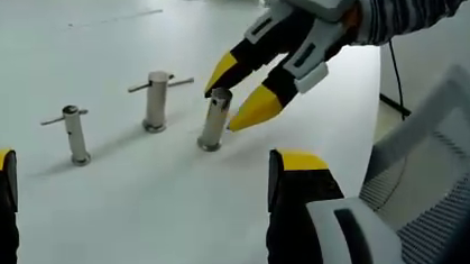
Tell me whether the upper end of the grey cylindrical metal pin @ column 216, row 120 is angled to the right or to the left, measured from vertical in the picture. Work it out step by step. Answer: Ends: upper column 223, row 88; lower column 207, row 151
Result: right
